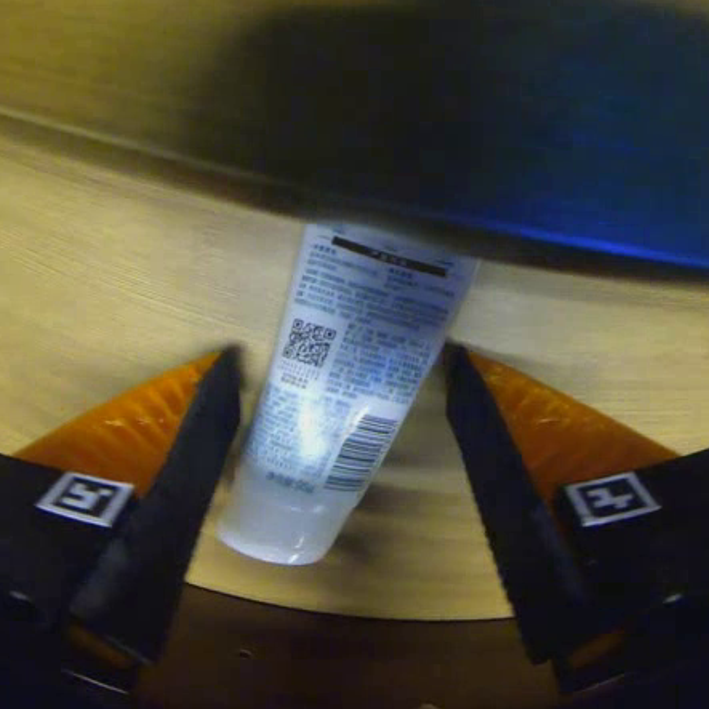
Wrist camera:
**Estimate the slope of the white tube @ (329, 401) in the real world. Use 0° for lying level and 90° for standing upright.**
5°

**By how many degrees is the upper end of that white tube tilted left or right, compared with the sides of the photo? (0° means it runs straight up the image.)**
right by 17°

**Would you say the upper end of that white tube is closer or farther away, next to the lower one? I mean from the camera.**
closer

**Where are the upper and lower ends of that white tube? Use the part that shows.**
(380, 231) and (275, 565)

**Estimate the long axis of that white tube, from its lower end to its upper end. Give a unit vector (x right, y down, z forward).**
(0.24, -0.91, -0.34)

